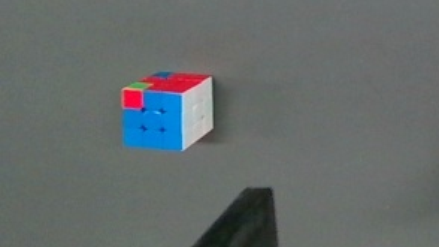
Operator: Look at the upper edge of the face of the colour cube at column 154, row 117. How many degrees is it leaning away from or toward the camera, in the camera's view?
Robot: 19 degrees toward the camera
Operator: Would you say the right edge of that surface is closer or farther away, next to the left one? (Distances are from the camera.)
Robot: Closer
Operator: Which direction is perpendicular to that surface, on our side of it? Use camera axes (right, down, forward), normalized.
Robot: (-0.44, 0.29, -0.85)
